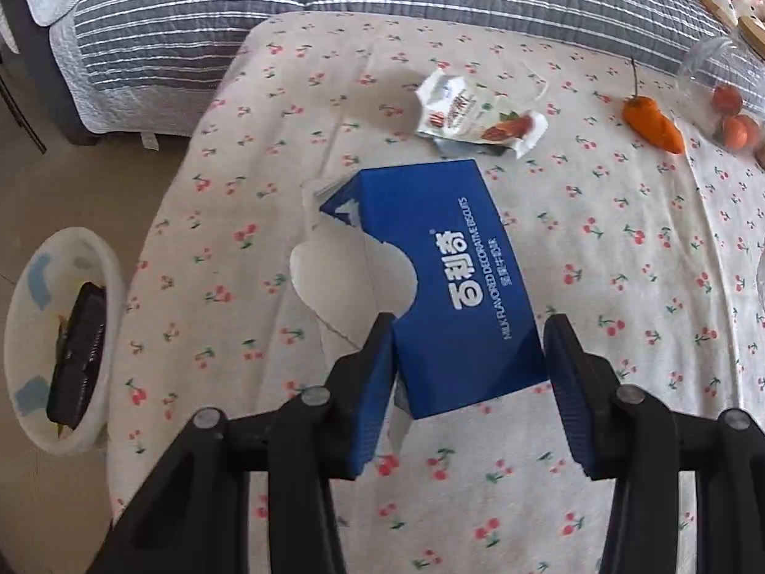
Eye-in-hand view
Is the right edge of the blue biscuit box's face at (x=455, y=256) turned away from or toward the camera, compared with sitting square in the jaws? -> away
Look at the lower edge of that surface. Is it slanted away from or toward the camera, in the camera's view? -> toward
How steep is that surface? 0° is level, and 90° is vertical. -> 3°
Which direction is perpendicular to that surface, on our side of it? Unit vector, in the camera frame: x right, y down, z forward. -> [0.01, -0.37, -0.93]
